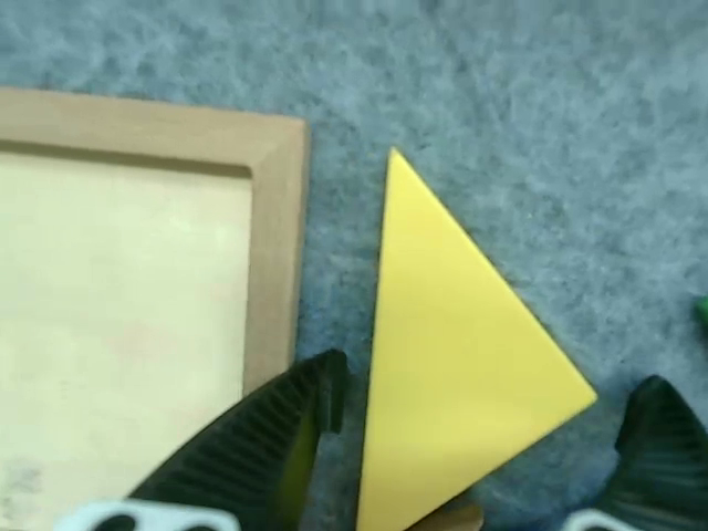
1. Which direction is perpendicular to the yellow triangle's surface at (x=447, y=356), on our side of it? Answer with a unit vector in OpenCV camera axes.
[-0.08, 0.18, -0.98]
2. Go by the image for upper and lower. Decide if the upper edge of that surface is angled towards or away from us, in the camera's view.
towards
